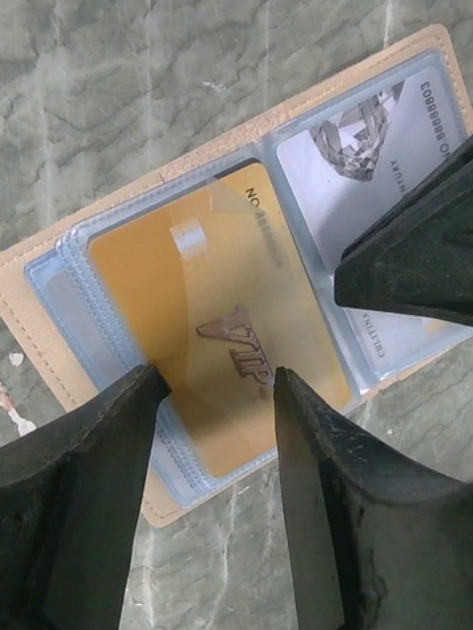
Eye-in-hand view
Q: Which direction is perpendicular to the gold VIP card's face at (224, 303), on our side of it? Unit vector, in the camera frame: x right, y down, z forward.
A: [0.24, 0.22, -0.95]
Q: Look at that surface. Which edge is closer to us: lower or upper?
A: upper
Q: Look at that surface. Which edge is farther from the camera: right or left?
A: right
